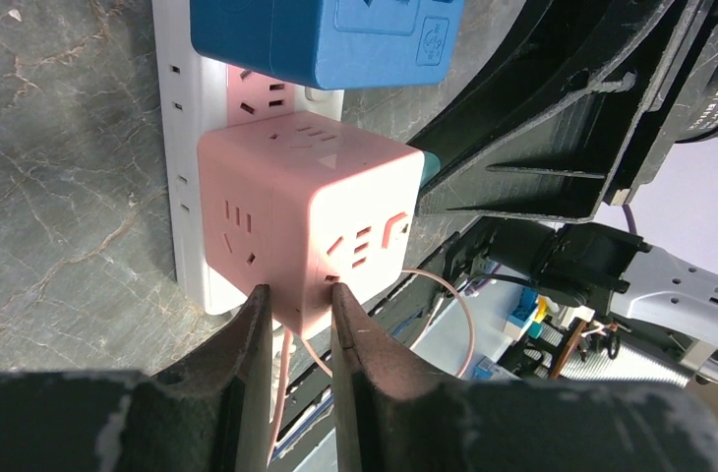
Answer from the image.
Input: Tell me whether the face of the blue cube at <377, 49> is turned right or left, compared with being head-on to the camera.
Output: right
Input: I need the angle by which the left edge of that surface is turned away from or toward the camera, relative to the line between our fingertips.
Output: toward the camera by 38 degrees
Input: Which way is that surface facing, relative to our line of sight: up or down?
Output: down
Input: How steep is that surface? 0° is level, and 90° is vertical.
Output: 6 degrees
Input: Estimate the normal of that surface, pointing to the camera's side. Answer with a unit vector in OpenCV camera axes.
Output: (0.69, 0.49, -0.53)
